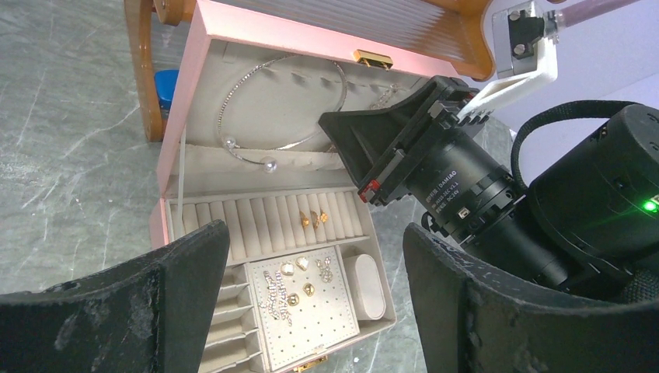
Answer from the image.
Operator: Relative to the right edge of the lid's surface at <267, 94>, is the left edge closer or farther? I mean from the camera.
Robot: Closer.
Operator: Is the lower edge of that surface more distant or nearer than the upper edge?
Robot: More distant.
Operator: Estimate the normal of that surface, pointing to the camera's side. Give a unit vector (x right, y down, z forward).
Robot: x=0.35, y=0.86, z=-0.37
